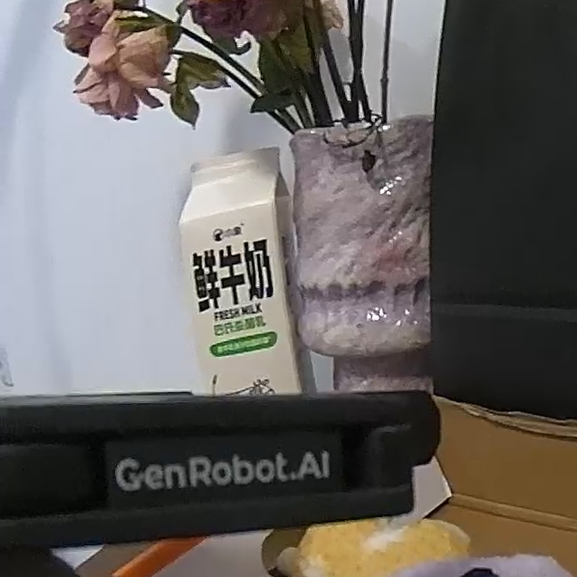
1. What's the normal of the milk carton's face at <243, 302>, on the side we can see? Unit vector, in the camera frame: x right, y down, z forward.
[-0.17, 0.15, -0.97]
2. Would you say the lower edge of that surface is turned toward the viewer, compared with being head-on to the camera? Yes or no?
No.
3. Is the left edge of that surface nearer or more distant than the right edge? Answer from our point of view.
More distant.
